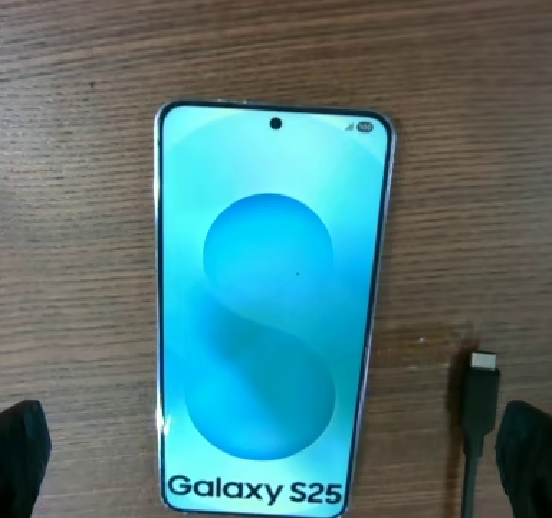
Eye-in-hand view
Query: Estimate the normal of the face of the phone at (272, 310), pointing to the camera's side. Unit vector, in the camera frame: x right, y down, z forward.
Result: [-0.01, 0.25, -0.97]
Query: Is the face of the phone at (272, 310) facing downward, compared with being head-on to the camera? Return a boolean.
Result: True
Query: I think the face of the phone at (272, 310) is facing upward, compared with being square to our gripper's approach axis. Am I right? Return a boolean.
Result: True
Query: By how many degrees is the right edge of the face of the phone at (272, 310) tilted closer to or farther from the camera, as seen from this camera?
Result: Closer to the camera by 1°
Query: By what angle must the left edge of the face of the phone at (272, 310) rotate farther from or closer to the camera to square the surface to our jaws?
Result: 0°
